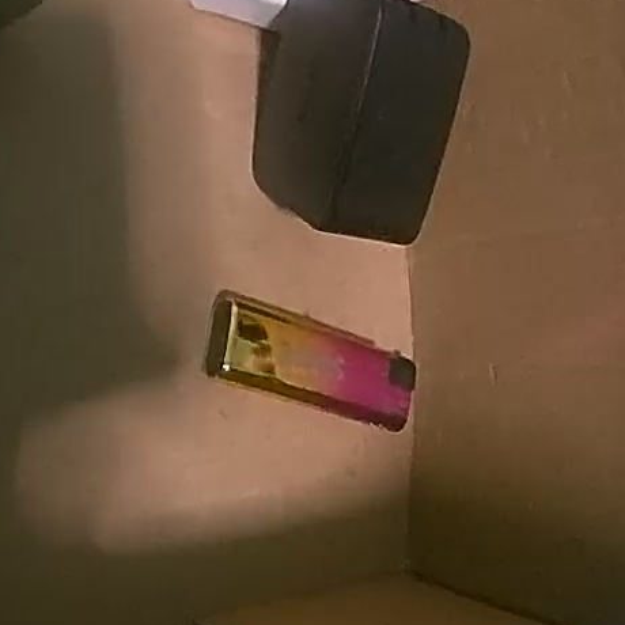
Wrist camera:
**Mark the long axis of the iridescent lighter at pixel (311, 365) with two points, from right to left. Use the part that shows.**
(413, 404) and (207, 327)

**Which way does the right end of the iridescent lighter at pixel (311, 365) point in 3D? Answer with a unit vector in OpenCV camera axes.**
[0.72, 0.26, 0.64]

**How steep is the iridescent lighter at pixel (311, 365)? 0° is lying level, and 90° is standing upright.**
1°

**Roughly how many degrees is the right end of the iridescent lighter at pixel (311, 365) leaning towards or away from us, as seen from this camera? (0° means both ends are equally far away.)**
away from us by 42°

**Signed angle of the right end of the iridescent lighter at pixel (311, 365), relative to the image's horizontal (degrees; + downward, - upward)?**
20

